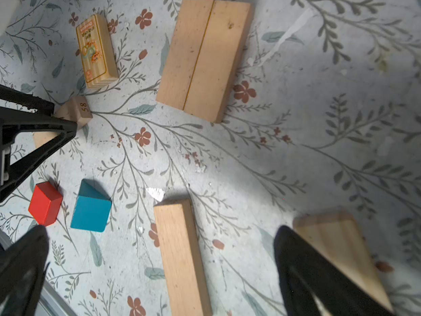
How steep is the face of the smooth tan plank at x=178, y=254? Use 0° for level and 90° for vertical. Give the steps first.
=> Normal (right, down, forward): x=-0.29, y=0.13, z=-0.95
Up: x=-0.30, y=0.13, z=-0.95
Result: 1°.
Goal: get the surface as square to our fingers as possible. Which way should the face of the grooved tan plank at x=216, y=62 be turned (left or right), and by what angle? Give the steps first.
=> Normal (right, down, forward): x=-0.29, y=0.13, z=-0.95
Fingers: x=-0.18, y=-0.62, z=0.77
Result: Turn it right by 33°.
